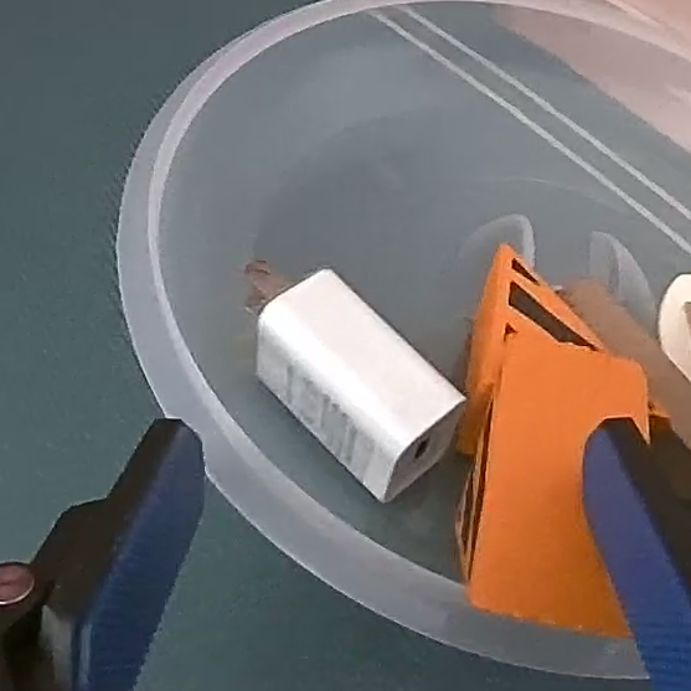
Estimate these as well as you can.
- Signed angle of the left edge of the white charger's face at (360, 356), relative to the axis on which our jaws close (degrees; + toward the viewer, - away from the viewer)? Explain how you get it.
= Normal (right, down, forward): [0.05, -0.53, -0.85]
Line between the fingertips: [1.00, 0.01, -0.06]
Result: 5
